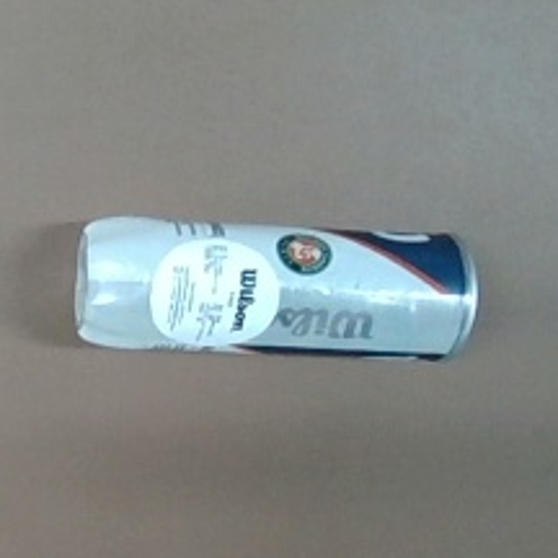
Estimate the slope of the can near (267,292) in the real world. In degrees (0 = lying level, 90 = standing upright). 0 deg
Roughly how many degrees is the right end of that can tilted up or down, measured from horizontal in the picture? Down by 1 deg
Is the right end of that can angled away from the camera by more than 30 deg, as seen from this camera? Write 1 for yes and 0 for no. 0
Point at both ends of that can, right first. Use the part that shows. (477,297) and (77,289)
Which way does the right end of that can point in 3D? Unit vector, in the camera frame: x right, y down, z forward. (0.96, 0.03, 0.29)
